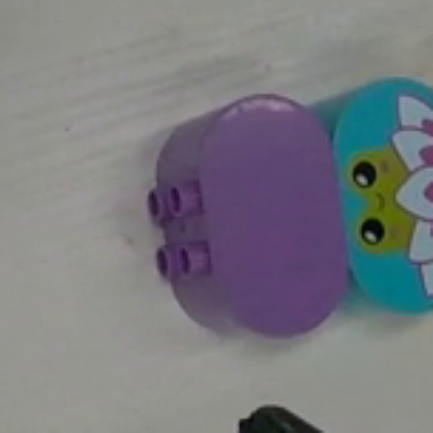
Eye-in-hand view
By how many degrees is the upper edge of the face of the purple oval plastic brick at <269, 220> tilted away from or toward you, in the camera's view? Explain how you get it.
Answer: Normal (right, down, forward): x=0.40, y=-0.06, z=-0.91
Result: Away by 3°
